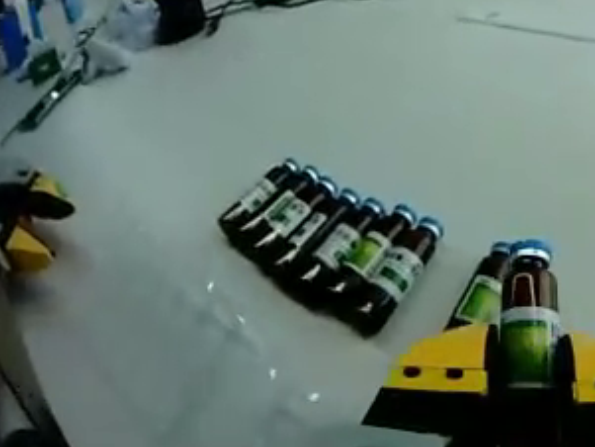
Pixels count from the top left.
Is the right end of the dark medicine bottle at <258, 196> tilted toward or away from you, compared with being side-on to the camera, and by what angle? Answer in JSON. {"direction": "away", "degrees": 19}
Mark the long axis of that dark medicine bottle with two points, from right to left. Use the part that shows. <296, 163> and <222, 230>
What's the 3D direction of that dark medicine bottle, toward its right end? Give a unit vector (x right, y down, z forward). (0.68, -0.65, 0.35)
